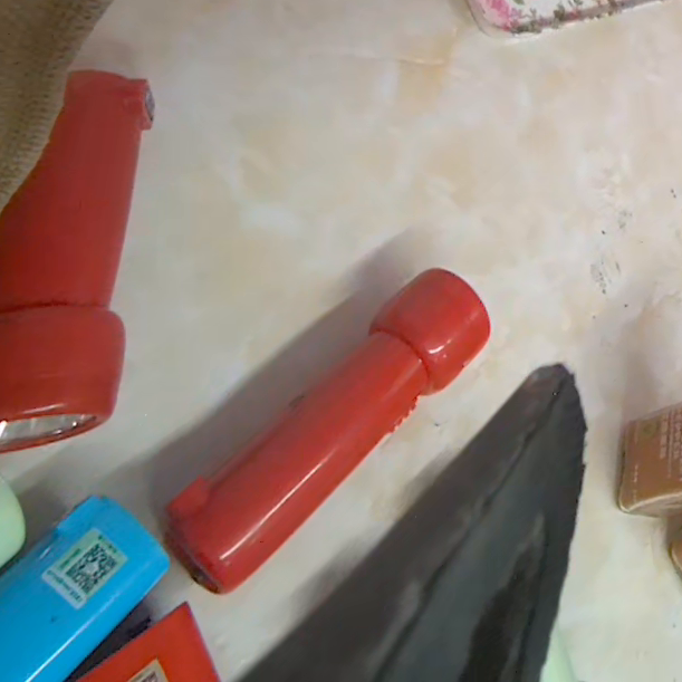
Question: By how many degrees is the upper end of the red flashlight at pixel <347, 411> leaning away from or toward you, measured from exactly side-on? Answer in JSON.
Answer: {"direction": "away", "degrees": 20}

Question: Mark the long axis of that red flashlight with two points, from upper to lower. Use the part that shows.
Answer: <467, 283> and <192, 576>

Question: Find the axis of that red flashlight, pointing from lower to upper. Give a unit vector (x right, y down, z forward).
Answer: x=0.67, y=-0.64, z=0.37

